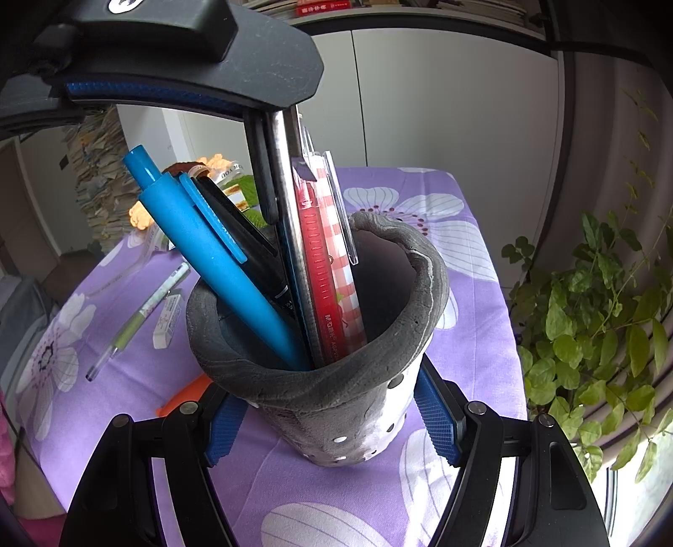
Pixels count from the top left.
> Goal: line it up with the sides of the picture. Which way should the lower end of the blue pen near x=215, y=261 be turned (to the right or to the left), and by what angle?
Turn it left by 37°
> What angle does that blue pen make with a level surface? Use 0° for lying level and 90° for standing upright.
73°
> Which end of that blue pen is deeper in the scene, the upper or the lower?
Lower
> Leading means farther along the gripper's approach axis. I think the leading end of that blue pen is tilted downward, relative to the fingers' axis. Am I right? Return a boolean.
True
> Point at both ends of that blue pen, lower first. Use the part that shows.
x=307, y=369 and x=137, y=145
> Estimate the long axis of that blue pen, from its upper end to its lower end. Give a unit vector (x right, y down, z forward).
[0.39, 0.74, 0.55]
